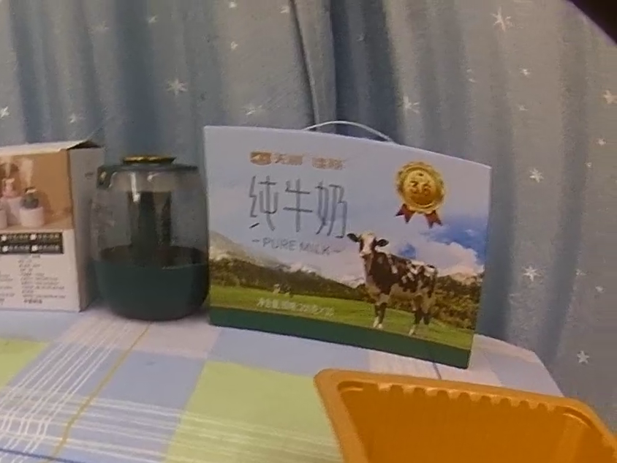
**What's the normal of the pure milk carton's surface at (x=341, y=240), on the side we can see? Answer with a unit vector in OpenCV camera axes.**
(0.00, 0.12, -0.99)

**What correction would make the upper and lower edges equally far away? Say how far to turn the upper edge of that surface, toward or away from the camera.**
Turn it away from the camera by 8 deg.

